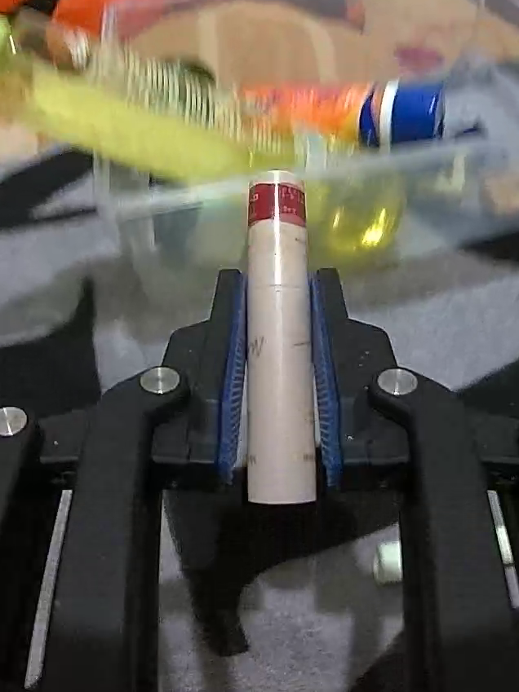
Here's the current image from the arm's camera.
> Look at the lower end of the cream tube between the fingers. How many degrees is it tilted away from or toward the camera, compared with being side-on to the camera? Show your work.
Ends: lower column 283, row 505; upper column 281, row 171
Axis, upper to lower (right, down, forward): [-0.01, 0.95, -0.30]
Result: 21° toward the camera
